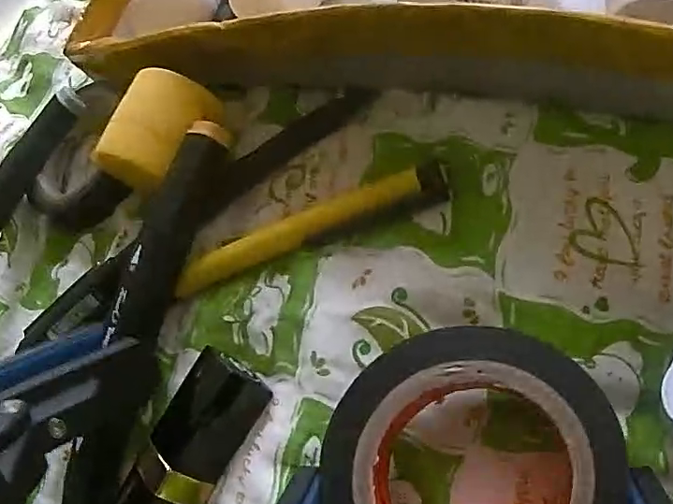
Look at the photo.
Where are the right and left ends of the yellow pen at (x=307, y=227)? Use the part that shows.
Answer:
(x=445, y=176) and (x=172, y=285)
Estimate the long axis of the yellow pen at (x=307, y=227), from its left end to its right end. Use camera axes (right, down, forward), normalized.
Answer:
x=0.89, y=-0.32, z=-0.33
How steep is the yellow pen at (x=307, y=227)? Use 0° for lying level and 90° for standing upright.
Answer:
2°
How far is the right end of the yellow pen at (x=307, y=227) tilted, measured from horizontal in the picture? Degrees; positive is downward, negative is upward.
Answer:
-22
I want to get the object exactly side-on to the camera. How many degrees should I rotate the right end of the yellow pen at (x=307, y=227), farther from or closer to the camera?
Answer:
turn it farther from the camera by 22°
